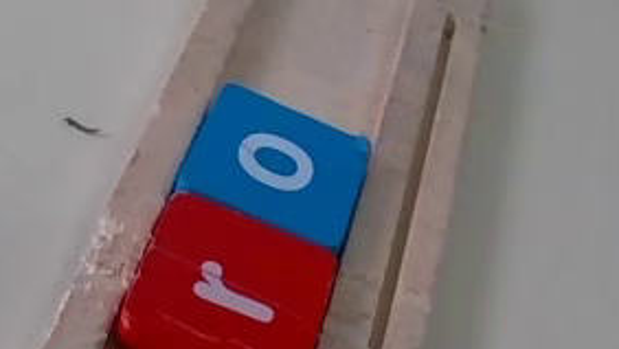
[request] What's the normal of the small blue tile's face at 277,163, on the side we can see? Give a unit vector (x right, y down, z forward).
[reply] [0.34, -0.71, -0.61]
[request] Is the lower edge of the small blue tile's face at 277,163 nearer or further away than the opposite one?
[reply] Nearer
